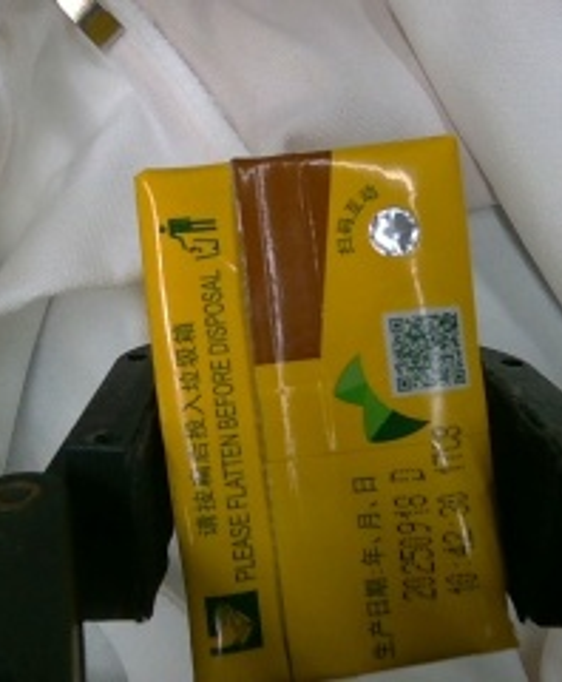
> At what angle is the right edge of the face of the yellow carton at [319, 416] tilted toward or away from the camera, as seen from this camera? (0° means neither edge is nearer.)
Away by 7°
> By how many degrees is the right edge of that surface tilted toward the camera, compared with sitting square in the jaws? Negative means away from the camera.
-1
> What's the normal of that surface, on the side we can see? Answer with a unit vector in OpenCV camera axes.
(0.06, 0.06, -1.00)
